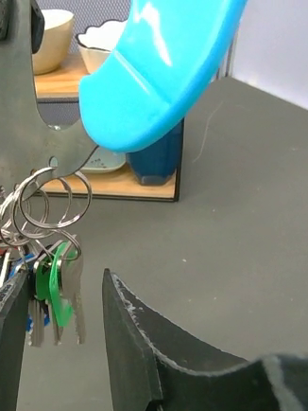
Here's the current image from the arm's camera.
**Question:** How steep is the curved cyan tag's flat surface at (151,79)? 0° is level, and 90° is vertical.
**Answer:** 60°

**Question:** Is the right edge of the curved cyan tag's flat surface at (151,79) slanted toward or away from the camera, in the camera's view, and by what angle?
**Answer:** toward by 36°

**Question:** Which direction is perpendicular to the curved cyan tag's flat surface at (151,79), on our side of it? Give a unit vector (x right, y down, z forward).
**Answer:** [-0.57, 0.02, -0.82]

